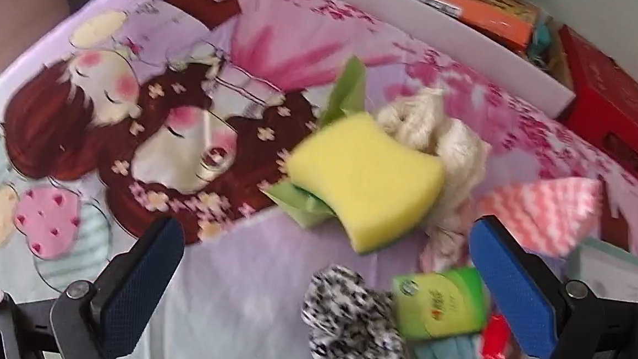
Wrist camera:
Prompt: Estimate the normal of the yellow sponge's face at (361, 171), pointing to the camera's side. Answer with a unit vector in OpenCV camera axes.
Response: (-0.25, -0.65, -0.72)

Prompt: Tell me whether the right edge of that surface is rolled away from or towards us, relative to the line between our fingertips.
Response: Towards

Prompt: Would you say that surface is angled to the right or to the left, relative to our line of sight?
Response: Left

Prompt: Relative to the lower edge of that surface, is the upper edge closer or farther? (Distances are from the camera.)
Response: Farther

